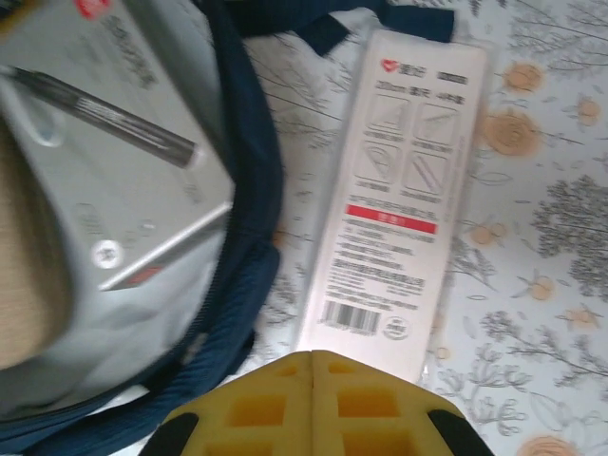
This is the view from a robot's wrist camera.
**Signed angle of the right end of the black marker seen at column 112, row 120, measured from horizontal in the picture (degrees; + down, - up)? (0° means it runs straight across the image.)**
26

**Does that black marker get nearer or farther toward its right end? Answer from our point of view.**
nearer

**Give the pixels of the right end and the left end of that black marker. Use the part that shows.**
column 197, row 161 and column 0, row 65

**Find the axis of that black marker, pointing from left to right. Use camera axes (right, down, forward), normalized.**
(0.89, 0.44, -0.12)

